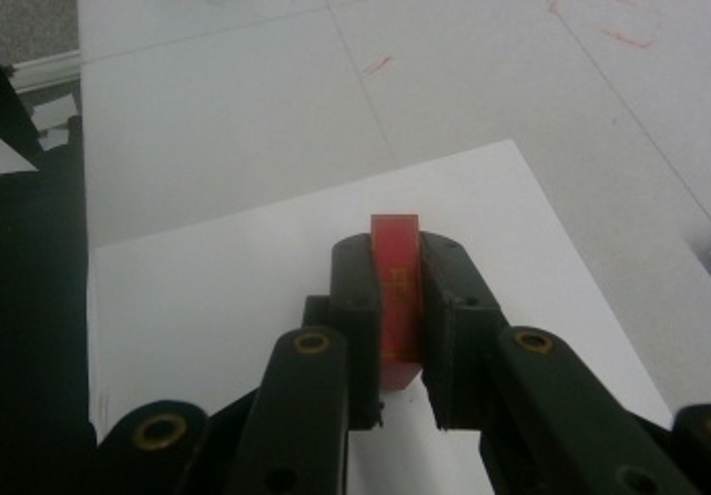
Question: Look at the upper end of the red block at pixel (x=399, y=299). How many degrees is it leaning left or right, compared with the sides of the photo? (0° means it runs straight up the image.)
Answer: 4 deg left

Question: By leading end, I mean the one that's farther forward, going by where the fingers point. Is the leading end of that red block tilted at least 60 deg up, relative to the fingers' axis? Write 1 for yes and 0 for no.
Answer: 0

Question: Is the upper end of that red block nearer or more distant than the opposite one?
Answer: more distant

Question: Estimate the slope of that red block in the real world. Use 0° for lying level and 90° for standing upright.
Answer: 3 deg

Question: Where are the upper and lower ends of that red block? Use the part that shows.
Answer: (x=393, y=214) and (x=406, y=388)

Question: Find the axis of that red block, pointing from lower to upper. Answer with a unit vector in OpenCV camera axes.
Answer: [-0.02, -0.88, 0.48]

